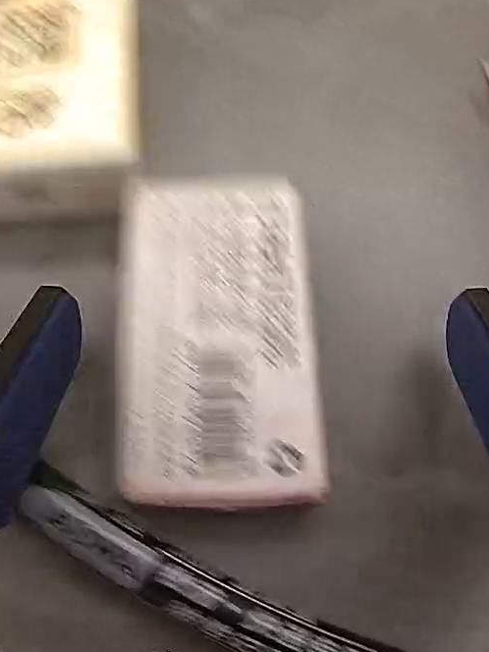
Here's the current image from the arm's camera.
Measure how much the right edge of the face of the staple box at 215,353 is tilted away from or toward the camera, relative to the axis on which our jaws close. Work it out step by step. Normal (right, down, forward): [0.02, -0.34, -0.94]
Line between the fingertips: [1.00, 0.01, -0.01]
Result: 2° away.
